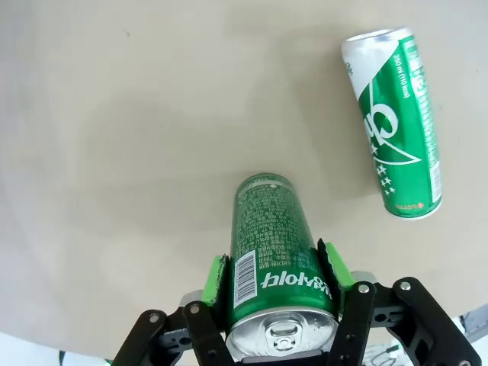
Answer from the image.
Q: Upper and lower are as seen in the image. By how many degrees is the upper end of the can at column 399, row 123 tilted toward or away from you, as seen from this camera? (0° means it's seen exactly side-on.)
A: 24° toward.
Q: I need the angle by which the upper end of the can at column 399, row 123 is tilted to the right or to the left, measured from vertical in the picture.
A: 14° left.
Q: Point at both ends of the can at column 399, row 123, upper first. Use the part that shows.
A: column 369, row 32 and column 417, row 218
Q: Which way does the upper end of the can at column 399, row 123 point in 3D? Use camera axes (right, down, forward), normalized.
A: (-0.44, -0.82, -0.36)
